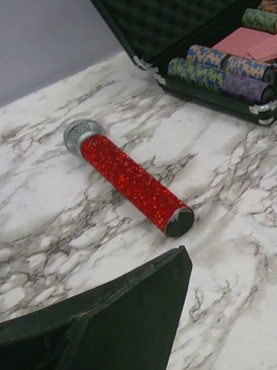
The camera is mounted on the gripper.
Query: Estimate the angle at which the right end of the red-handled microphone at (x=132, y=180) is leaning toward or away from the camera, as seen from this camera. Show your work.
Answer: Ends: right (x=187, y=230); left (x=69, y=124)
Axis, left to right (right, down, forward): x=0.50, y=0.48, z=-0.71
Result: 48 deg toward the camera
